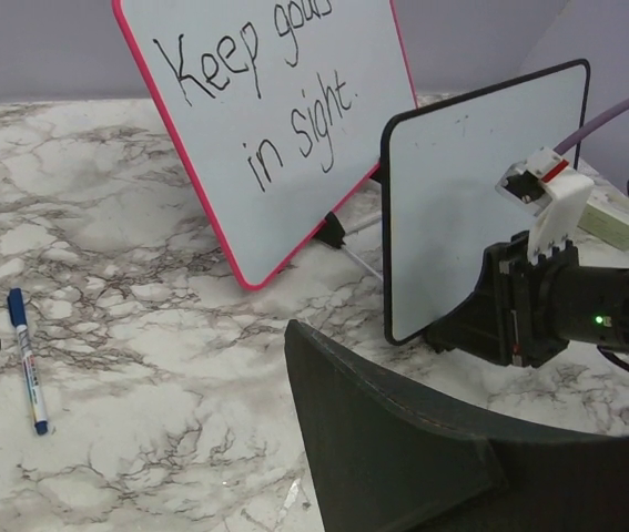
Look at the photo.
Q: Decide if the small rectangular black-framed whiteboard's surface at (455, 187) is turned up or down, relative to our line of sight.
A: Down.
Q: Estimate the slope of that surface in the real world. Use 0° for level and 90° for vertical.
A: 56 degrees.
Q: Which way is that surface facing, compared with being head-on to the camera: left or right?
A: Right.
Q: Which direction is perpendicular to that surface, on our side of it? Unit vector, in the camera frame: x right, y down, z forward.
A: [0.70, 0.25, -0.67]
